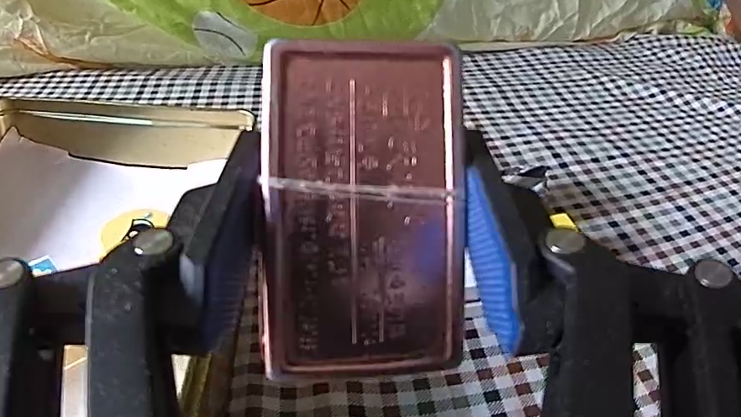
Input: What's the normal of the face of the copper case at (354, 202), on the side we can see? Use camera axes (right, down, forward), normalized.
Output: [0.13, 0.09, -0.99]
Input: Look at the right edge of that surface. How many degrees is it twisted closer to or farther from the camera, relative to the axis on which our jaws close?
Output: farther by 6°
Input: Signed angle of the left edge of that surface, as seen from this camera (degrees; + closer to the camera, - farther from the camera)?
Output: 6
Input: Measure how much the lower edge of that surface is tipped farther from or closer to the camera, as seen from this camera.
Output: farther by 4°
